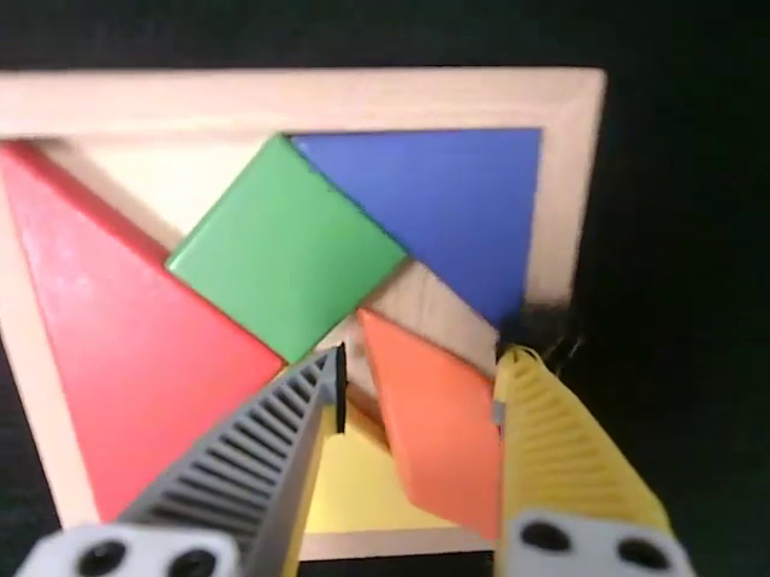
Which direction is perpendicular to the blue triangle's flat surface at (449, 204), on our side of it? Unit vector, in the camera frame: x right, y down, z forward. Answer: x=0.06, y=0.41, z=-0.91
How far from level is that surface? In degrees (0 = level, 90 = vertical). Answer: 1 degree.
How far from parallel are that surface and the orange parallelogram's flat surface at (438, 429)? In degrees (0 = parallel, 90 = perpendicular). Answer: 2 degrees.
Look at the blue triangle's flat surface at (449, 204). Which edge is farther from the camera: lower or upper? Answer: Lower.
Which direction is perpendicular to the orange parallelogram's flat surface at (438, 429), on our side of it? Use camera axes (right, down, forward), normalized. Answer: x=0.05, y=0.38, z=-0.92
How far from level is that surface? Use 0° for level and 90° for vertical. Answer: 1 degree.
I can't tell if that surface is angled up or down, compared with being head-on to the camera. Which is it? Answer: Down.
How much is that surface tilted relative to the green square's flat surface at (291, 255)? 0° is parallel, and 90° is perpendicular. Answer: 2 degrees.
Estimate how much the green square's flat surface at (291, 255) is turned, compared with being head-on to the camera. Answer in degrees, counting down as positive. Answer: 21
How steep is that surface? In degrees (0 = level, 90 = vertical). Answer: 1 degree.
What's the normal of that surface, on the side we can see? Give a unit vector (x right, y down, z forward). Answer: x=0.08, y=0.41, z=-0.91
